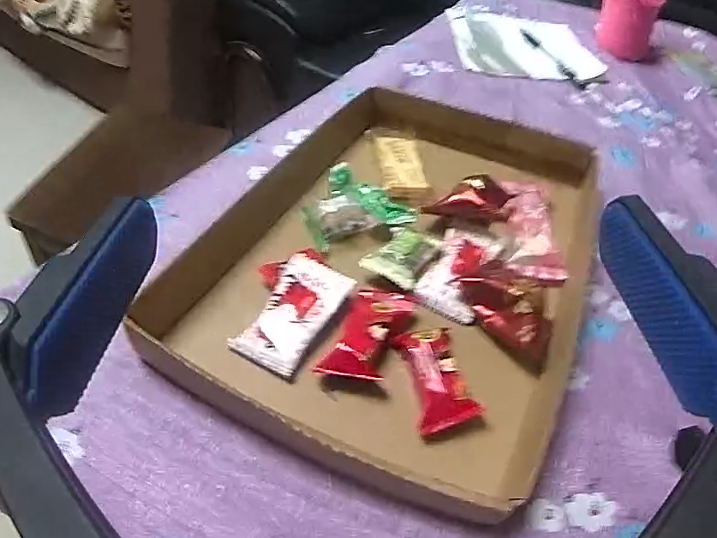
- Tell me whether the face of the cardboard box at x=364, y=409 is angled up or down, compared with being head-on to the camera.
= up
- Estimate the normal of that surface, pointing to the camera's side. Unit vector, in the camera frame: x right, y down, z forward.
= (0.08, -0.65, -0.75)
